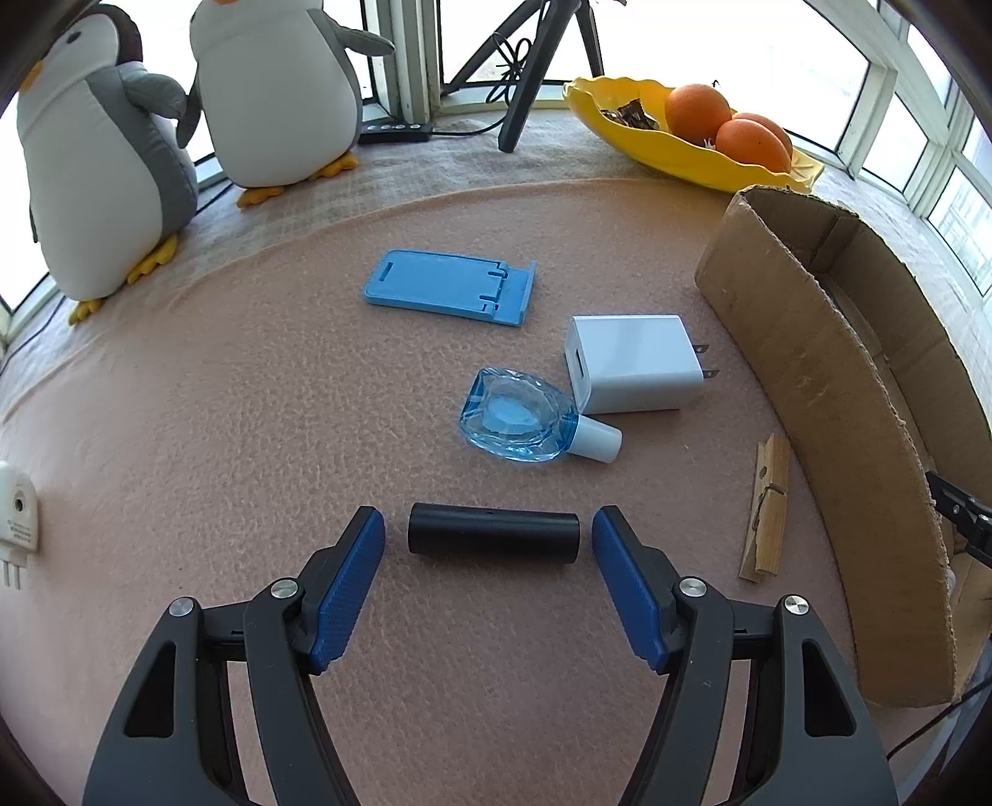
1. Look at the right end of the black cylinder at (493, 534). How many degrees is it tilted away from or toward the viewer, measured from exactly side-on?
2° away.
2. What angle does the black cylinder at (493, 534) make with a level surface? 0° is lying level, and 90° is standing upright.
2°.
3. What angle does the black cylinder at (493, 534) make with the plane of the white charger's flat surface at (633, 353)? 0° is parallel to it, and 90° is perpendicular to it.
3°.
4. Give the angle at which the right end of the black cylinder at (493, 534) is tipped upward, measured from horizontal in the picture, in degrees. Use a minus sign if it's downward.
-3
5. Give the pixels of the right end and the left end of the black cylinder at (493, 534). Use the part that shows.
(579, 537) and (408, 526)
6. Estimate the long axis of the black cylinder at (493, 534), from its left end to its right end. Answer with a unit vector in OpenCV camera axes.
[1.00, 0.07, 0.02]
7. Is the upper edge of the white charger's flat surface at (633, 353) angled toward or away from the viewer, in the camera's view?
Away.
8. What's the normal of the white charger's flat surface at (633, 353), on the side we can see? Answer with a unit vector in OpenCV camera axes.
[0.00, -0.48, -0.88]
